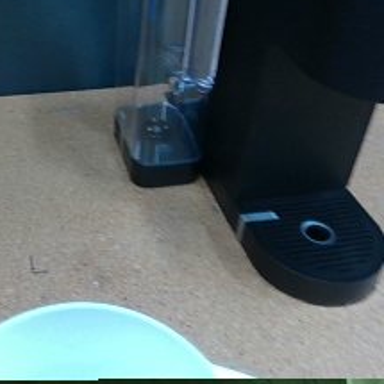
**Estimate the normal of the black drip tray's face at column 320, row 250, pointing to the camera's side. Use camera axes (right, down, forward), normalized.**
[0.12, -0.75, -0.65]

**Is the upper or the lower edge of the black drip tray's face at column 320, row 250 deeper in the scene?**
Upper.

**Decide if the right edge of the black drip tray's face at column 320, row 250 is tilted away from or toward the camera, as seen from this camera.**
Away.

